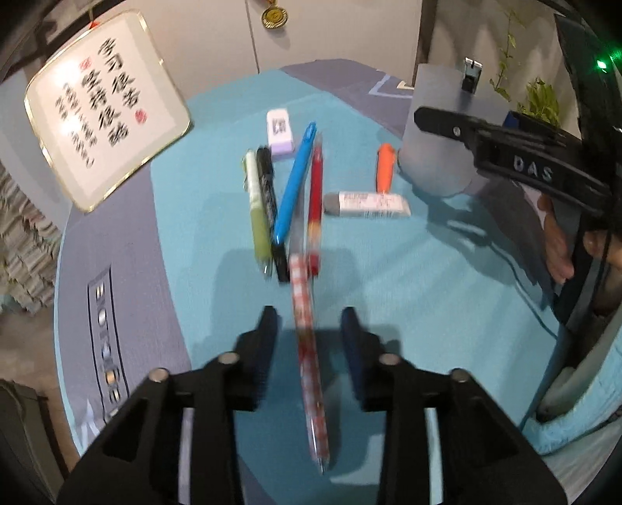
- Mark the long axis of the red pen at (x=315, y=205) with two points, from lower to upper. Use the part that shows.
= (x=312, y=276) and (x=318, y=134)
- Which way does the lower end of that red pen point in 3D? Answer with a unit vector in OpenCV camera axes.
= (-0.04, 0.91, -0.42)
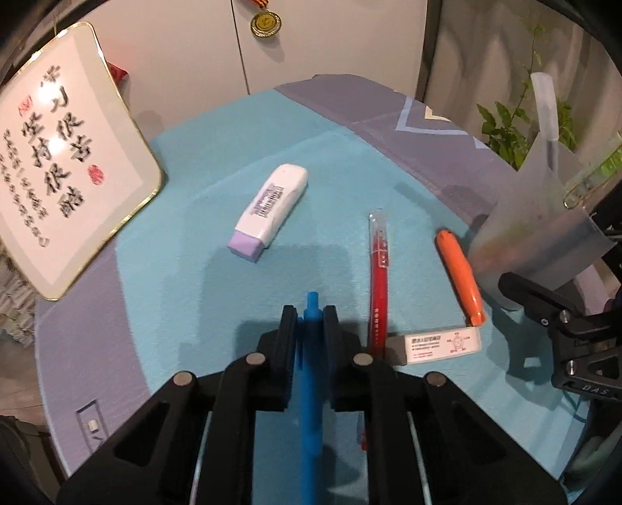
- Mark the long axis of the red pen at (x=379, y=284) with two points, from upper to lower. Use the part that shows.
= (x=376, y=211) and (x=377, y=357)
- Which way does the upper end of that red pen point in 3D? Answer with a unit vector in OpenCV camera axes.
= (0.13, -0.83, 0.55)
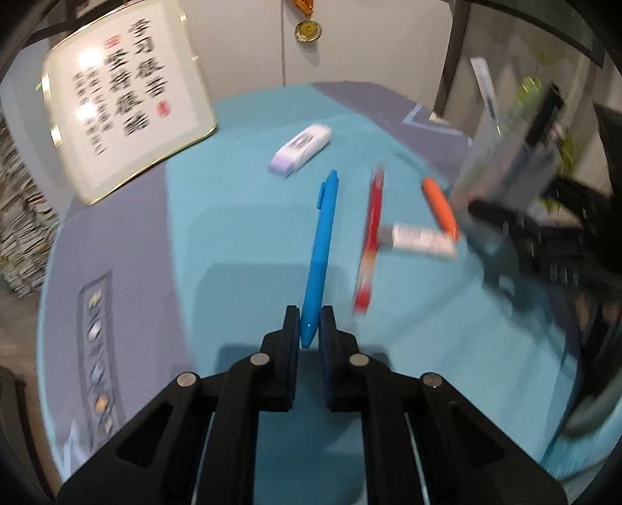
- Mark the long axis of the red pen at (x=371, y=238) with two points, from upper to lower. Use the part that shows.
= (x=378, y=164) and (x=359, y=312)
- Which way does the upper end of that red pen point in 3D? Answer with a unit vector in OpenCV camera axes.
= (0.25, -0.81, 0.53)
